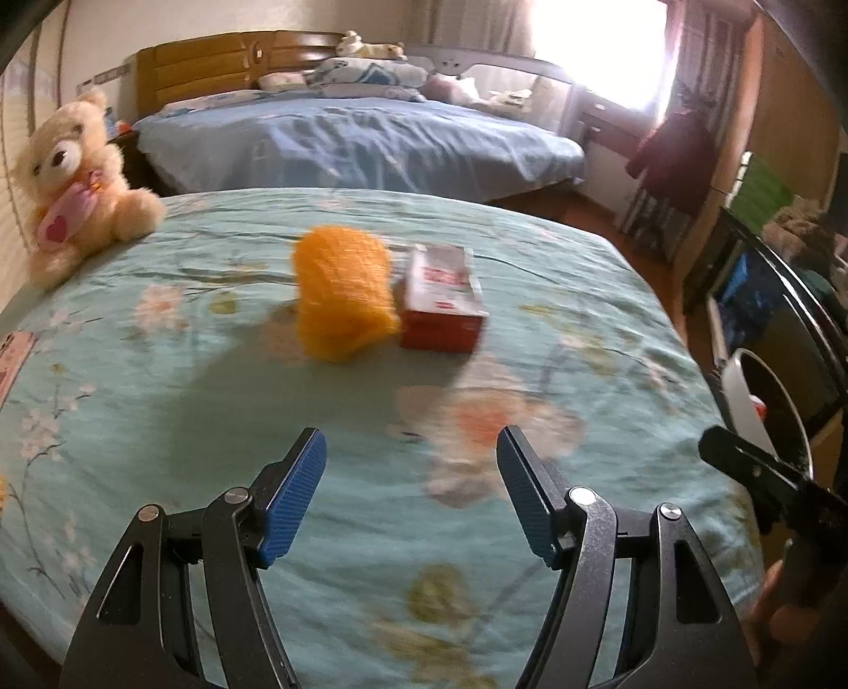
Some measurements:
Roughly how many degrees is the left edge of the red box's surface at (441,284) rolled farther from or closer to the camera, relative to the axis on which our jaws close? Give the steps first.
Normal (right, down, forward): (0.15, -0.69, -0.71)
Line between the fingertips: (1.00, 0.01, 0.06)
Result: 6 degrees closer.

